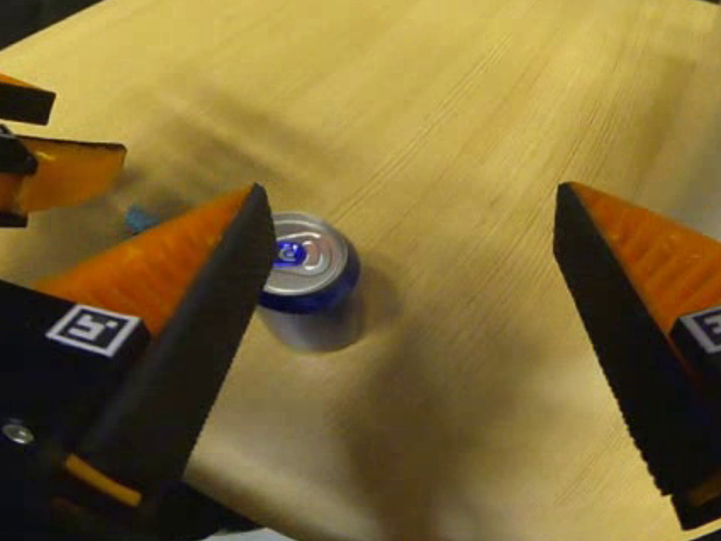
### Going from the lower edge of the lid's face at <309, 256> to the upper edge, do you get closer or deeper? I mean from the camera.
Deeper

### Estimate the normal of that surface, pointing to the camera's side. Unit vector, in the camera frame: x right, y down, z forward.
(-0.02, -0.31, -0.95)

